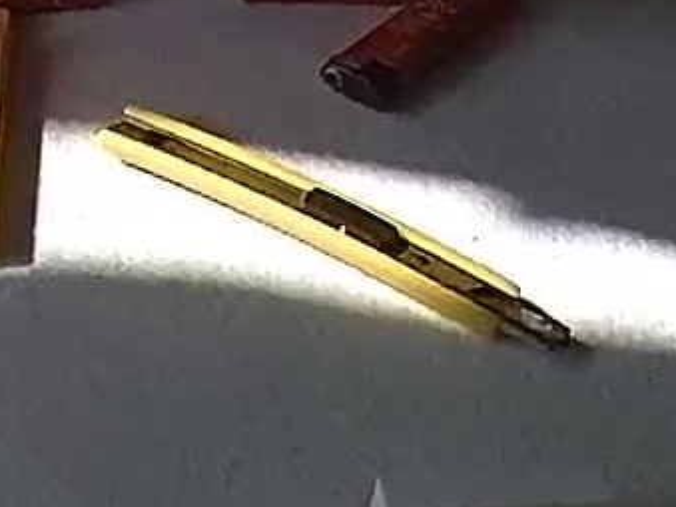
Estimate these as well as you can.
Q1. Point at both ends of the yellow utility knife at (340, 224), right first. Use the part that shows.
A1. (566, 351) and (103, 118)

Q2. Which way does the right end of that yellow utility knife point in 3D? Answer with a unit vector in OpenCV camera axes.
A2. (0.86, 0.45, -0.25)

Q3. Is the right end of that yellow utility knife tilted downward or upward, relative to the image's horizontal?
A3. downward

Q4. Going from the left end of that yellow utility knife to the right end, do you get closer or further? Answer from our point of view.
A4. closer

